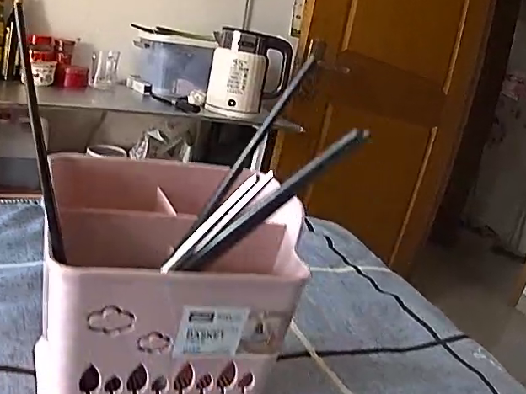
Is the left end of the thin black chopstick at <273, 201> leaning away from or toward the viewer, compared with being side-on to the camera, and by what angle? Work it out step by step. Ends: left <182, 275>; right <364, 129>
Axis, right to left (right, down, forward): (-0.75, 0.61, 0.26)
Result: 15 deg away from the viewer.
